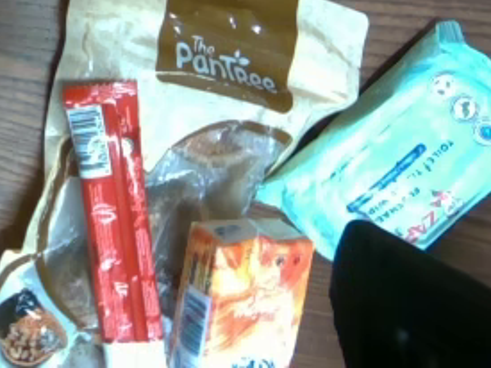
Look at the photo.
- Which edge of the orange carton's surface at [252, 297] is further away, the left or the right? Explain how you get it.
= Normal (right, down, forward): x=0.52, y=0.36, z=-0.77
Result: the right edge
